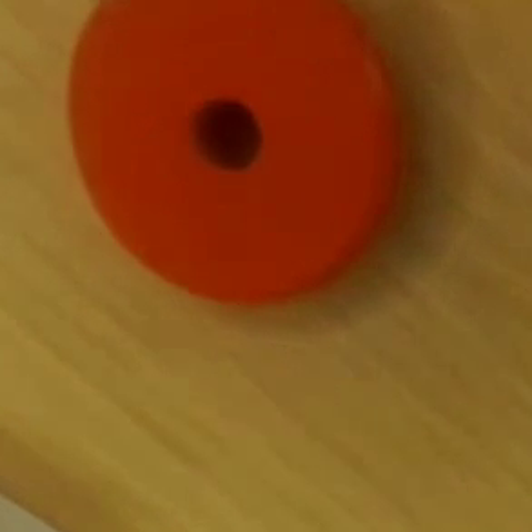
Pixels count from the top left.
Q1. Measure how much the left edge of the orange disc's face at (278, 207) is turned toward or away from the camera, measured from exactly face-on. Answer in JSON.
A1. {"direction": "away", "degrees": 17}

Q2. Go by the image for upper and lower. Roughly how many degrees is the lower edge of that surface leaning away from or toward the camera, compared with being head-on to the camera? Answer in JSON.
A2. {"direction": "away", "degrees": 5}

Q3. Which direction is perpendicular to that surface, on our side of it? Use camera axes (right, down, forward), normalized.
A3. x=-0.30, y=0.13, z=-0.95

